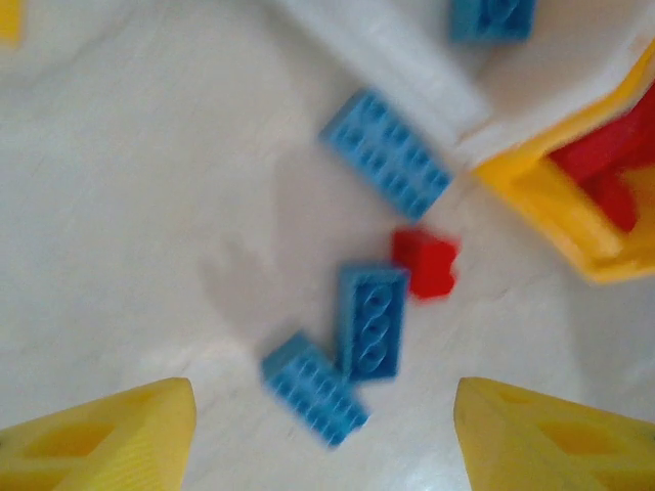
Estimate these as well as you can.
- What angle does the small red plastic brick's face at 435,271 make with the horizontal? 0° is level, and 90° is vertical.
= 4°
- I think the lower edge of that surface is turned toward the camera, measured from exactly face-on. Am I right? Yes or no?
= no
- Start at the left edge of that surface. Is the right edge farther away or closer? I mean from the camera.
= farther away
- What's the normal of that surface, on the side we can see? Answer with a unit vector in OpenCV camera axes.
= [0.34, 0.24, -0.91]
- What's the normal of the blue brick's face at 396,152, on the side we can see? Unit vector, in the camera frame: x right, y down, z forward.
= [0.26, 0.31, -0.92]
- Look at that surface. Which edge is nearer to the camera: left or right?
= left
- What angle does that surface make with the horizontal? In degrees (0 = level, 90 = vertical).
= 2°
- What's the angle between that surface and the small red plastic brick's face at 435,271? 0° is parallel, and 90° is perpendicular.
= 6°
